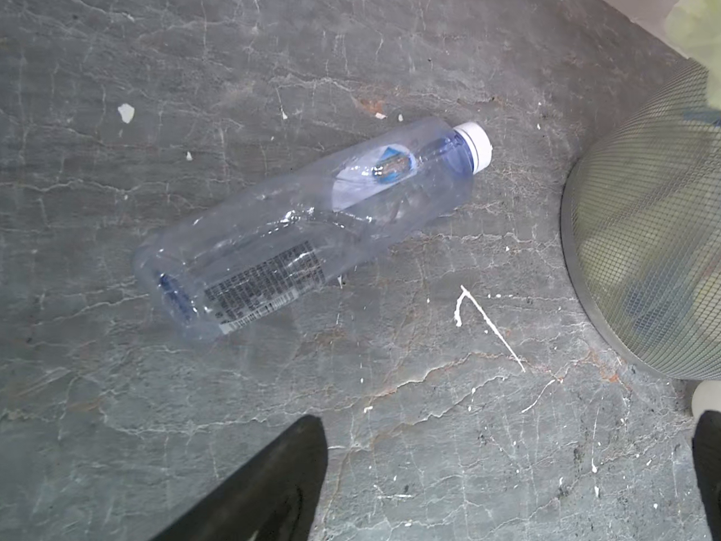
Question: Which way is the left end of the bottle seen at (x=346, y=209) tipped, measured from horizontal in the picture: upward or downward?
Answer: down

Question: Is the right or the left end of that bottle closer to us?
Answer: left

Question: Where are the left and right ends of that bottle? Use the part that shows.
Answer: (x=156, y=306) and (x=486, y=136)

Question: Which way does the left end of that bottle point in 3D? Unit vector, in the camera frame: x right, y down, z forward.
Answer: (-0.83, 0.51, -0.23)

